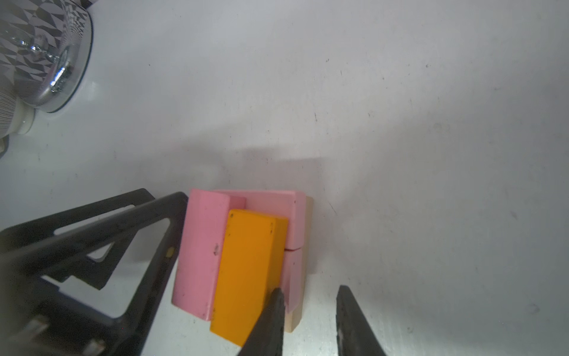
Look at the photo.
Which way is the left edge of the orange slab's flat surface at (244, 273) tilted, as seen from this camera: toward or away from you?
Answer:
away
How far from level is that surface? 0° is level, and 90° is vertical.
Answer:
2 degrees
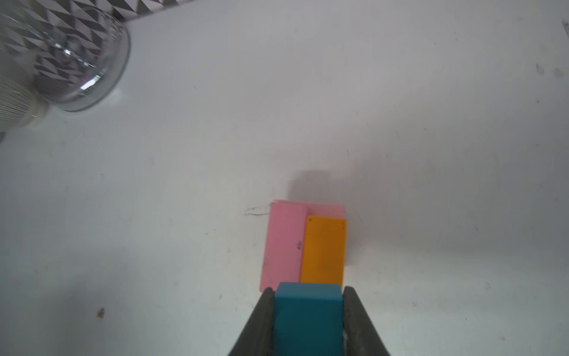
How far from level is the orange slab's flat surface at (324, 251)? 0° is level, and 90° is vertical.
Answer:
4 degrees
